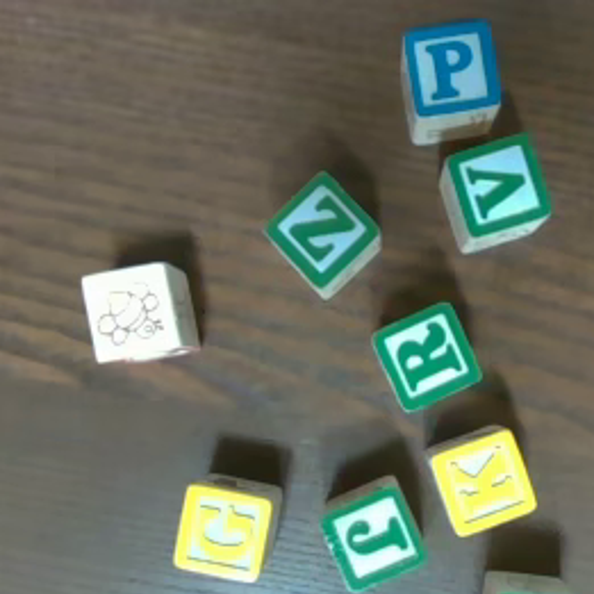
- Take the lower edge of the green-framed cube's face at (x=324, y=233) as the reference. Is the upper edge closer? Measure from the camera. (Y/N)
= N
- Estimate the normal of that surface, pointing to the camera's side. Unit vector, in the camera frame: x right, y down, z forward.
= (-0.11, -0.11, -0.99)
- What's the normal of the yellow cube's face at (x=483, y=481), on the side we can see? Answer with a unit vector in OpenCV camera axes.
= (-0.10, -0.12, -0.99)
